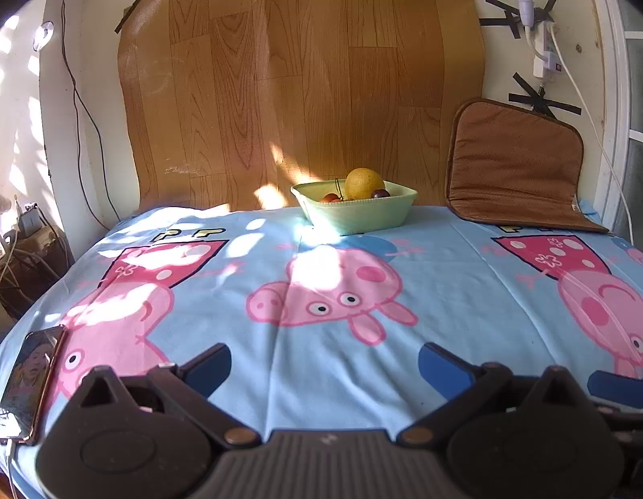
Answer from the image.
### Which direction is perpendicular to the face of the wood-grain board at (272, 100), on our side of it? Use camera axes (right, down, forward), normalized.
(-0.06, 0.49, -0.87)

